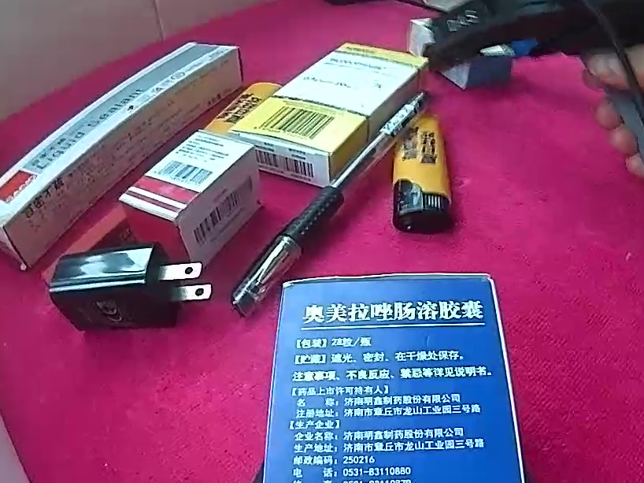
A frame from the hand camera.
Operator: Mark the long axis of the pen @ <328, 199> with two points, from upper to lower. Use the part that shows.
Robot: <428, 95> and <235, 310>
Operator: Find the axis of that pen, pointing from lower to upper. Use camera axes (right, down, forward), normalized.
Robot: (0.53, -0.65, 0.54)
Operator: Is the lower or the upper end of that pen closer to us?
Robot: lower
